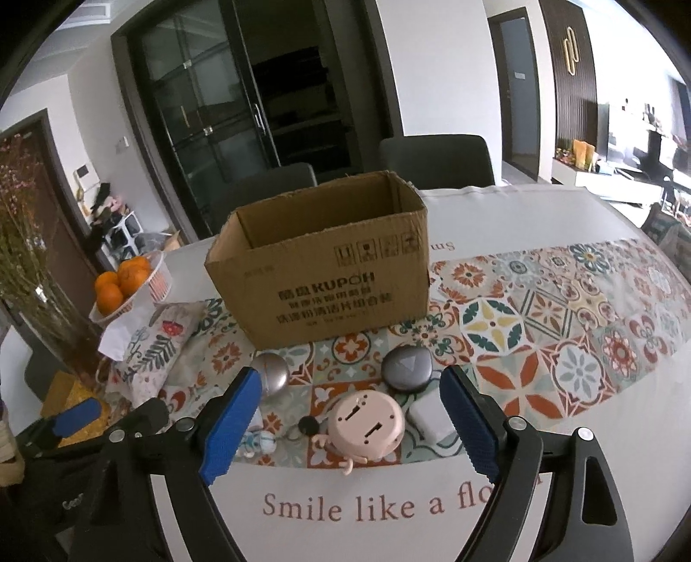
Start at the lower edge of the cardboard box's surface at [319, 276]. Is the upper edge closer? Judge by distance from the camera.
Yep.
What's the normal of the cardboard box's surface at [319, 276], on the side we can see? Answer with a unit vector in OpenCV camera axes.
(0.09, 0.63, -0.77)
